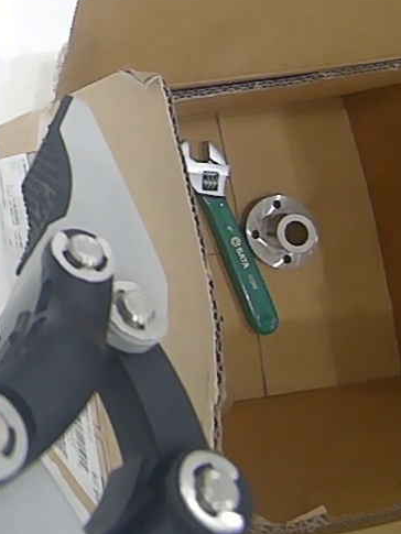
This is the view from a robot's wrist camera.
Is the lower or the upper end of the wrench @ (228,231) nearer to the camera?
the upper end
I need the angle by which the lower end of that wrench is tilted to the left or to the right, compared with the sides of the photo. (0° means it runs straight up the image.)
21 degrees to the right
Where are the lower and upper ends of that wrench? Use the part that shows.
(265,333) and (191,139)
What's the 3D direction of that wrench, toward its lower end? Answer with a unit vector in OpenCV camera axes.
x=0.25, y=0.94, z=0.22
